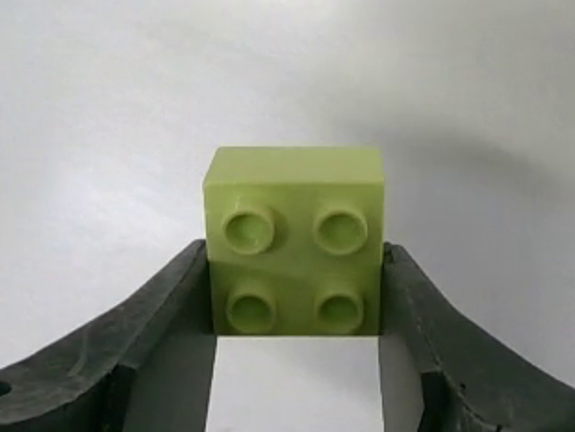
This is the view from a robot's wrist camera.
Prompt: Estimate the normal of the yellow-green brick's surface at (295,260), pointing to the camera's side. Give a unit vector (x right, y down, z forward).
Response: (-0.03, 0.42, -0.91)

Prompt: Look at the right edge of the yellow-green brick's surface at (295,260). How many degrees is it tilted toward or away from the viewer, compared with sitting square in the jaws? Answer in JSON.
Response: {"direction": "away", "degrees": 1}

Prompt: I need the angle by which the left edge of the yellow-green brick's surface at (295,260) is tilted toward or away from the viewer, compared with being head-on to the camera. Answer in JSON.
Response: {"direction": "away", "degrees": 1}

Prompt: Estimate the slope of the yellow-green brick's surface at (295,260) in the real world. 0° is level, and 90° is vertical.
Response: 8°.

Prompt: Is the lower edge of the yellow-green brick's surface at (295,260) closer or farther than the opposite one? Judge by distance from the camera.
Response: Farther.

